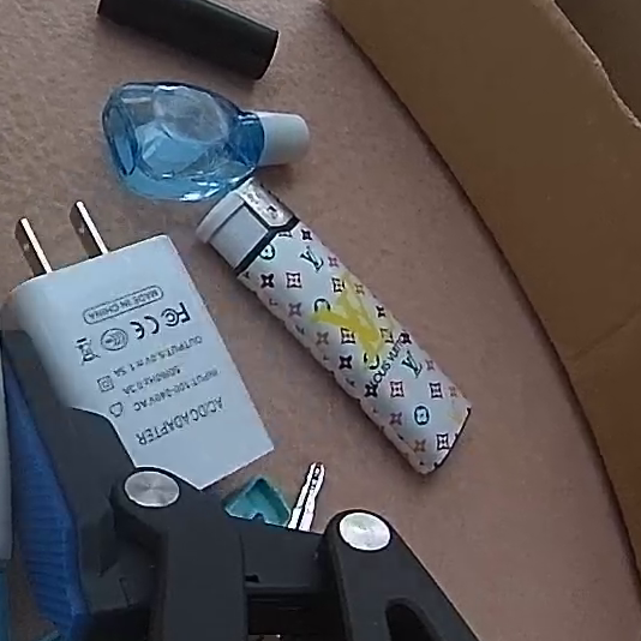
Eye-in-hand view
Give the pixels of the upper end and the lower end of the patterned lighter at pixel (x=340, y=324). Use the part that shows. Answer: (x=218, y=202) and (x=453, y=450)
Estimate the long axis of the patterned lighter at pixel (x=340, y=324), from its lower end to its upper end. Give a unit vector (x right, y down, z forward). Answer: (-0.72, -0.69, -0.09)
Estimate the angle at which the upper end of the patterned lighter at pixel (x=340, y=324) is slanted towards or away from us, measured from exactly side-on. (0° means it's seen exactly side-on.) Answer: Towards by 7°
